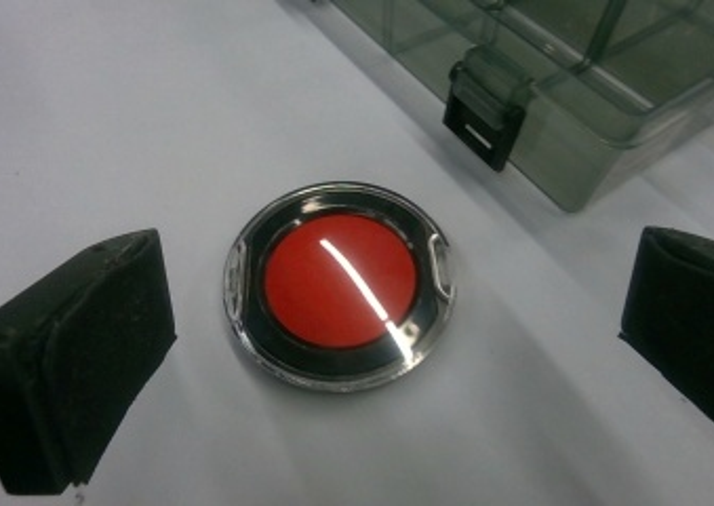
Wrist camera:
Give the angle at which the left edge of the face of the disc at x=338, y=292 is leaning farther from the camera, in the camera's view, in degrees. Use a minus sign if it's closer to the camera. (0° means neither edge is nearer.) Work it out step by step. Normal (right, down, forward): (-0.01, -0.48, -0.88)
Result: 3
